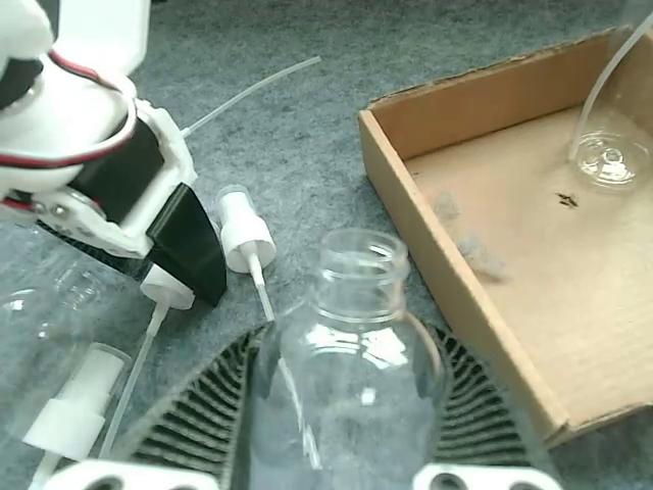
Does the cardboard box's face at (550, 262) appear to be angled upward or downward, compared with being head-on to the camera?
up

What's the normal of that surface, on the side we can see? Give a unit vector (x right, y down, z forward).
(-0.10, -0.57, -0.82)

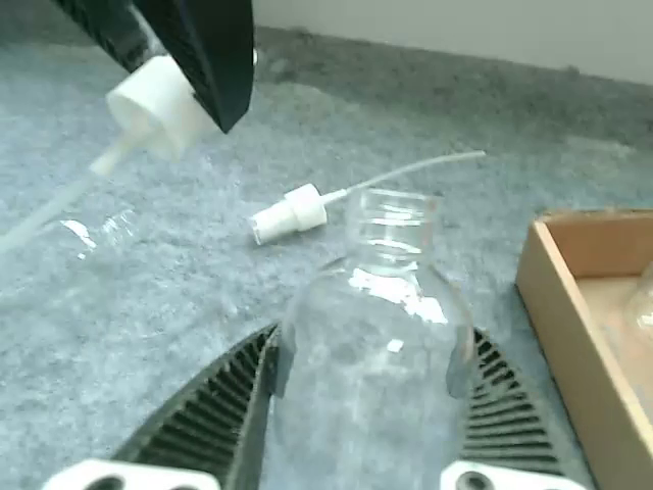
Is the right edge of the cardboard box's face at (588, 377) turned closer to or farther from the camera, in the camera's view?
closer

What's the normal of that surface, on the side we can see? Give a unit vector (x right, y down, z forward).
(-1.00, 0.07, 0.02)

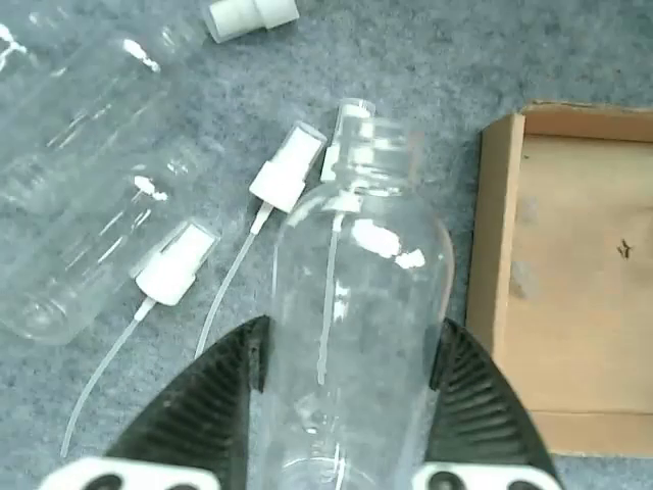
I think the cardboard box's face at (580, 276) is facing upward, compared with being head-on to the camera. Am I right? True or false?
false

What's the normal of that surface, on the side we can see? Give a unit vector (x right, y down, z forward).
(0.02, 0.09, -1.00)

